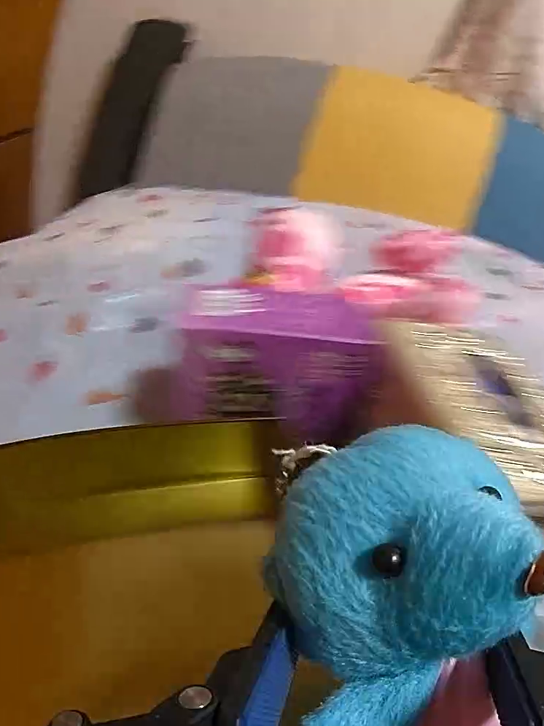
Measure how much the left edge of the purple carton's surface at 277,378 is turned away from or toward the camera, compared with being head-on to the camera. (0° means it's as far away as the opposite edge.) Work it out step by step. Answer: Normal (right, down, forward): x=0.08, y=0.49, z=-0.87
Result: Toward by 6°
